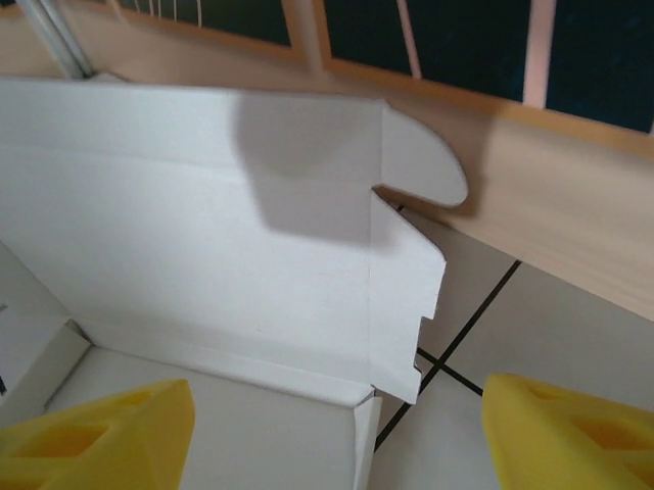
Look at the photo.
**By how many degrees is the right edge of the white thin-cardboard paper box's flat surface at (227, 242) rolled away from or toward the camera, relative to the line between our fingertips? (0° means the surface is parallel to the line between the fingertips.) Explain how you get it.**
Normal (right, down, forward): (-0.29, 0.68, -0.67)
Line between the fingertips: (1.00, -0.02, -0.01)
Result: 17 deg toward the camera.

